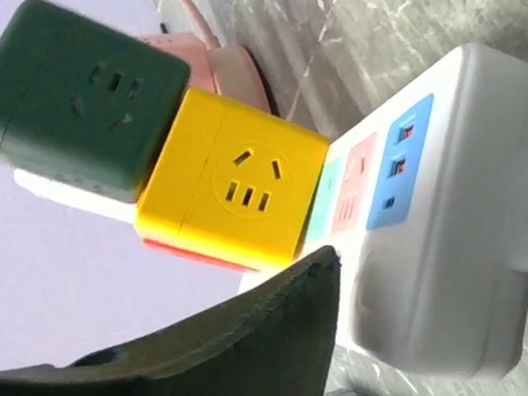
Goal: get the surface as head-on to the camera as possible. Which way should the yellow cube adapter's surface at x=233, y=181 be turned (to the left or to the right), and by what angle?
turn it 5 degrees left
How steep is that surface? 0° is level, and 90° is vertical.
89 degrees
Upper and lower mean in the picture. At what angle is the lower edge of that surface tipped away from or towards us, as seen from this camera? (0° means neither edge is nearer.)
8 degrees towards
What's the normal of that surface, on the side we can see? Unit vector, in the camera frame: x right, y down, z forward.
x=0.14, y=-0.11, z=-0.98
